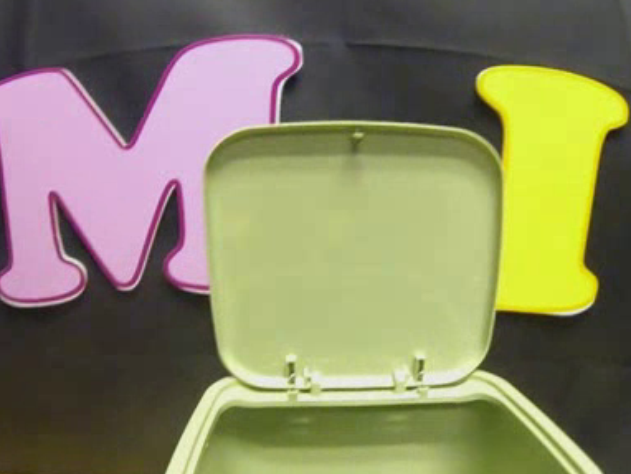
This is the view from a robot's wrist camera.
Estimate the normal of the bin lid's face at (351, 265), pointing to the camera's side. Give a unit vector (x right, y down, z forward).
x=0.02, y=0.06, z=-1.00
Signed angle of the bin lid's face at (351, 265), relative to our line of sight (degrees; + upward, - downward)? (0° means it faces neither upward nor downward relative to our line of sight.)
-7
